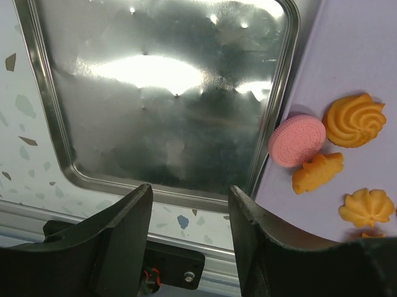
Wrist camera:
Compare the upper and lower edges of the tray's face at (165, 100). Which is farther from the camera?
Lower.
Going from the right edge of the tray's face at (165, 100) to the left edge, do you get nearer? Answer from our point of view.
No.
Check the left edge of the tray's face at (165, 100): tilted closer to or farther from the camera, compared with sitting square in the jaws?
Farther.
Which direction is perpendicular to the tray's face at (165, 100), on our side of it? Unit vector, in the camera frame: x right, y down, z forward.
x=-0.14, y=0.52, z=-0.85
